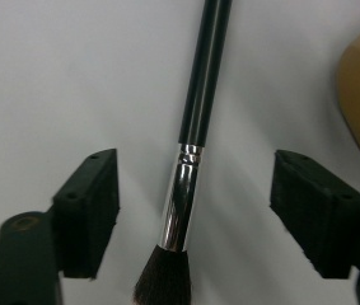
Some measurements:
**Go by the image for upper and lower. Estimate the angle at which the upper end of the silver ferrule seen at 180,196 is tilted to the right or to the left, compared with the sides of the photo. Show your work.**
Ends: upper 189,144; lower 171,251
Result: 10° to the right.

